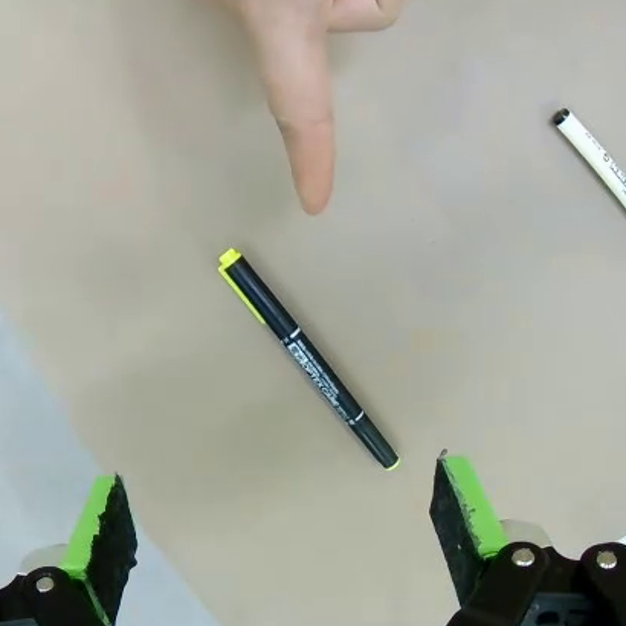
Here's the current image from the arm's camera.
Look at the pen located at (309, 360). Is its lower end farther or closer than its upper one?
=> farther
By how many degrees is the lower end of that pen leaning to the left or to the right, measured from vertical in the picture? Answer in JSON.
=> {"direction": "right", "degrees": 39}
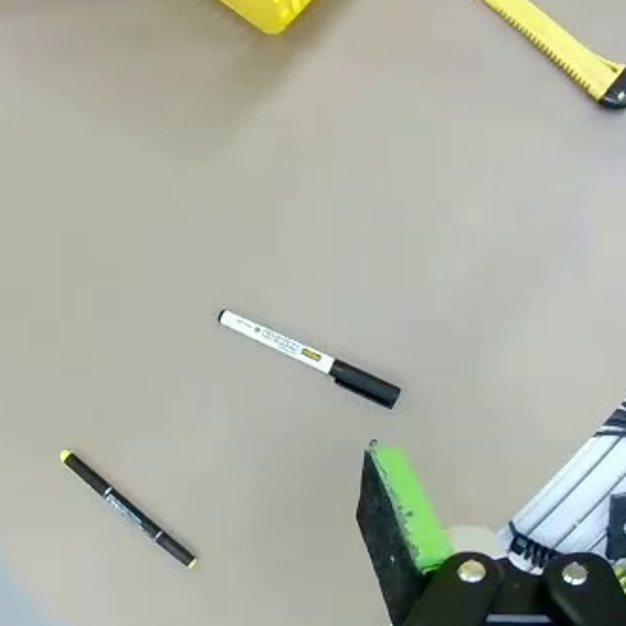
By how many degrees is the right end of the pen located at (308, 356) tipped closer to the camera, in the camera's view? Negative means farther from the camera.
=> 9
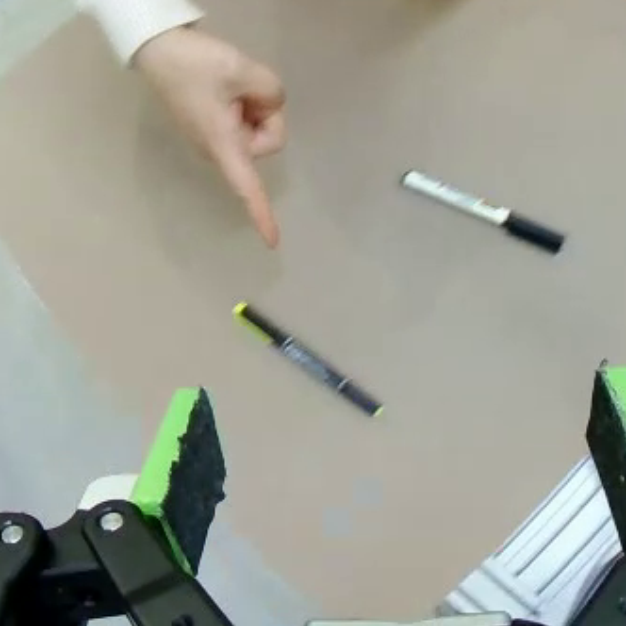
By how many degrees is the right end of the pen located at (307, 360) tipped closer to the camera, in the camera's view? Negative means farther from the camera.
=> 8
